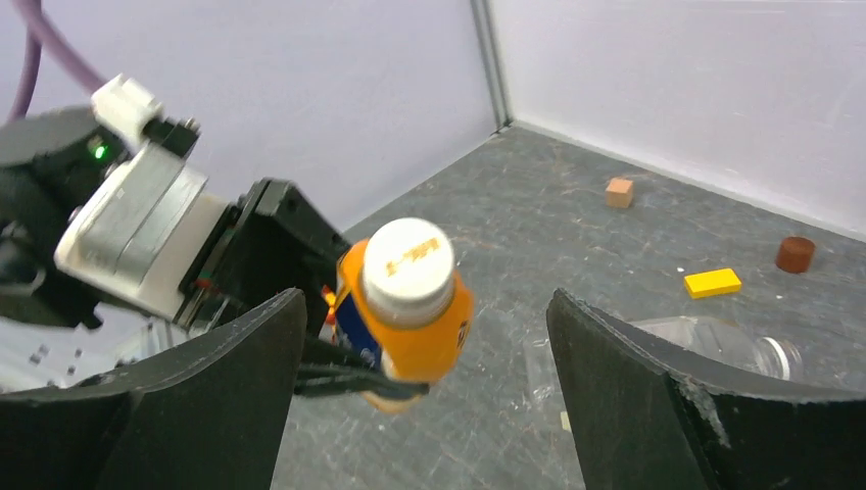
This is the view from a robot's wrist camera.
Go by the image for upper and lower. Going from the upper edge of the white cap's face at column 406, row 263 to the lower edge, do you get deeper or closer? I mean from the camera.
Closer.
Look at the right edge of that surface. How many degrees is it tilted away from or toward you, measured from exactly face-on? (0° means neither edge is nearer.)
4° toward me.
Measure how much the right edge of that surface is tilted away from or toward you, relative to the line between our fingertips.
1° toward me.
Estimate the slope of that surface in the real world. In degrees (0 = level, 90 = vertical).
29°.
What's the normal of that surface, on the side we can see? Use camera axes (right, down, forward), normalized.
x=-0.01, y=-0.42, z=-0.91
